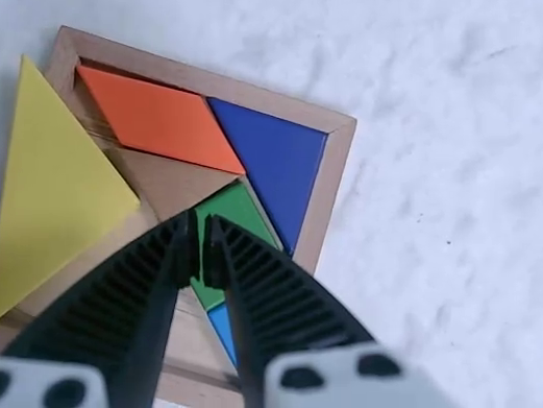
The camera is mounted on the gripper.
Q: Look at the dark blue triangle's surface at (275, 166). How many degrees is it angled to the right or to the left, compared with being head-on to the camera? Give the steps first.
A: Normal (right, down, forward): [0.17, 0.06, -0.98]
Result: Right by 10 degrees.
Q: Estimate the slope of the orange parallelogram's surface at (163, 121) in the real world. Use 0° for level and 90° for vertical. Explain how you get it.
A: Normal (right, down, forward): [0.17, 0.07, -0.98]
Up: [0.16, 0.04, -0.99]
Result: 1 degree.
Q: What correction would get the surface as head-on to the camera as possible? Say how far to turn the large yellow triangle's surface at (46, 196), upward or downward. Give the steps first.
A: Normal (right, down, forward): [0.23, 0.08, -0.97]
Result: Turn it up by 4 degrees.
